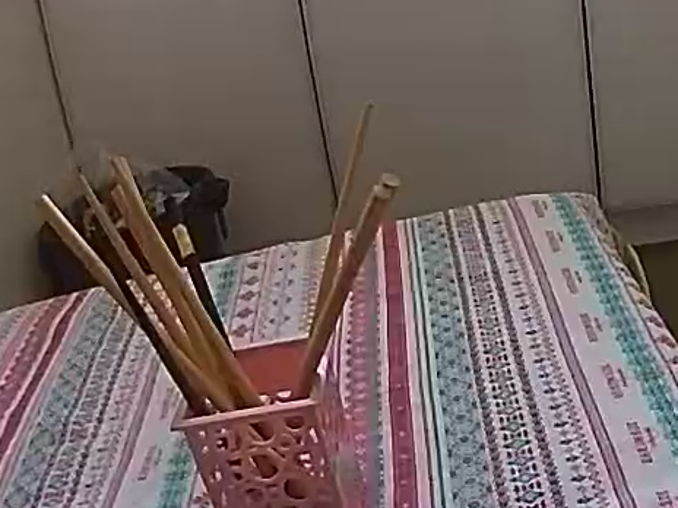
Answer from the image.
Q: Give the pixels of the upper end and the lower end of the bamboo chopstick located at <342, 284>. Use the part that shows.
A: <391, 175> and <295, 394>
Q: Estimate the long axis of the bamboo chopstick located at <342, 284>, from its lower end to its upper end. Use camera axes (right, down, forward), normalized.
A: [0.30, -0.70, -0.65]
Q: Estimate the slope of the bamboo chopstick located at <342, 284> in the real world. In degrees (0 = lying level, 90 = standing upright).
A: 54 degrees
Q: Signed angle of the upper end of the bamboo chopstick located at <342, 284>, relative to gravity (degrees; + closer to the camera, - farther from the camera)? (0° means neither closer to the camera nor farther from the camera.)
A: 25
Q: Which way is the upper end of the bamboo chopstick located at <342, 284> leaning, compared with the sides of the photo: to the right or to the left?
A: right
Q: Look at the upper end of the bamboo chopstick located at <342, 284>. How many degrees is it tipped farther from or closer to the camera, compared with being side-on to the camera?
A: 43 degrees closer
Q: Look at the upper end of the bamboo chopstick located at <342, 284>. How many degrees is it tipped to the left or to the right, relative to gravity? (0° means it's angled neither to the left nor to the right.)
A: 29 degrees right
